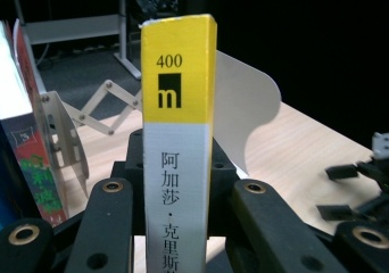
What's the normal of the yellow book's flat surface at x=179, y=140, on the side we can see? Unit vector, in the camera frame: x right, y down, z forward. (-0.04, 0.25, -0.97)
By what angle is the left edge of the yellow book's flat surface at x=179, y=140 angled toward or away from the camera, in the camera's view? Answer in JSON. {"direction": "away", "degrees": 6}
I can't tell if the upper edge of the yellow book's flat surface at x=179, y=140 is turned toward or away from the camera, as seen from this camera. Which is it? Toward
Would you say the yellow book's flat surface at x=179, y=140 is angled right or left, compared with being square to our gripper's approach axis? Left
